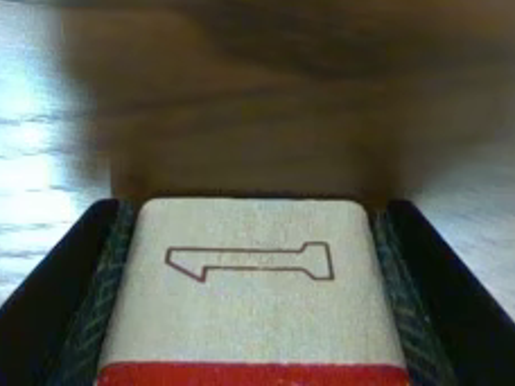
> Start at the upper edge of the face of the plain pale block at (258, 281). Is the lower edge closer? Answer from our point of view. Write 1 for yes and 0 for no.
1
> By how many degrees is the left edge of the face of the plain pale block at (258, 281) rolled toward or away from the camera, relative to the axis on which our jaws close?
0 degrees
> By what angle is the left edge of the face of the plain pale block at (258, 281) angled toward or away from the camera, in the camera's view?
Toward the camera by 1 degree
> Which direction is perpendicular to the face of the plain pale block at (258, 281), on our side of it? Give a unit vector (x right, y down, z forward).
(0.02, -0.81, -0.59)
